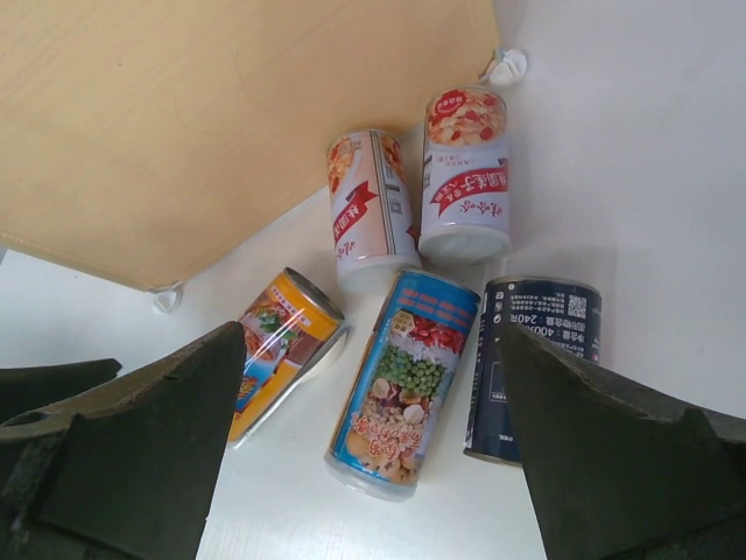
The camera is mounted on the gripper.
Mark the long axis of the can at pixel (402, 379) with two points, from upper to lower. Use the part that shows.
(437, 276) and (364, 491)
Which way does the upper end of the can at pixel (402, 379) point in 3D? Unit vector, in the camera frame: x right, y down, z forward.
[0.34, -0.93, 0.17]
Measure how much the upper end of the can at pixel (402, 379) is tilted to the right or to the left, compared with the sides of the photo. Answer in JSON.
{"direction": "right", "degrees": 19}
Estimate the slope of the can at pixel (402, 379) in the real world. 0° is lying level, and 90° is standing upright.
0°.
